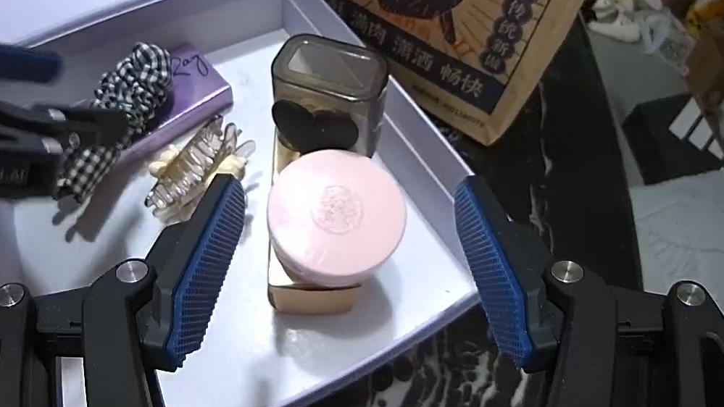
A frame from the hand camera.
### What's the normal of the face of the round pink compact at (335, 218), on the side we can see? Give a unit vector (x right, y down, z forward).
x=0.11, y=-0.38, z=-0.92

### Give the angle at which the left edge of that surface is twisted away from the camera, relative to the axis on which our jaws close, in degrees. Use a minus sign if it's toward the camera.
-5

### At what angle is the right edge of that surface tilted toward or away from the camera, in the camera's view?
Away by 4°

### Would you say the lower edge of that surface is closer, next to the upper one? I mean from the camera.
Yes

